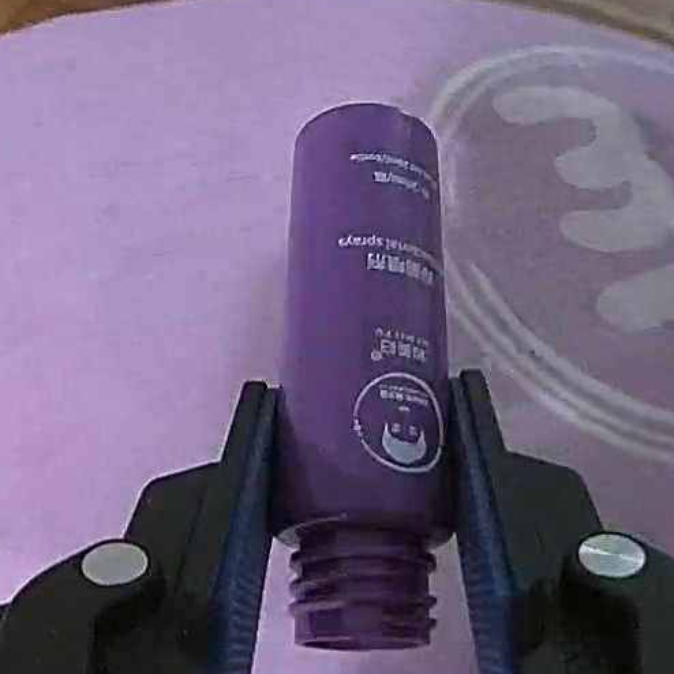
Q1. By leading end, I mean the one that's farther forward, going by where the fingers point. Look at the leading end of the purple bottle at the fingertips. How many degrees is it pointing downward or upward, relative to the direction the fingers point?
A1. 38 degrees upward.

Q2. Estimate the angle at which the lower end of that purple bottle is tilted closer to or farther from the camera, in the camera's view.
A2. 27 degrees closer to the camera.

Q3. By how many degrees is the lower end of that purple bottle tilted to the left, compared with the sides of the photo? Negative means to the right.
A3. 1

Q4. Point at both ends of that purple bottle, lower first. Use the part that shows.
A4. (x=364, y=651) and (x=372, y=102)

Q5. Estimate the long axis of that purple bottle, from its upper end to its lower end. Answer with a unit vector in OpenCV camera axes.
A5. x=-0.03, y=0.89, z=-0.45

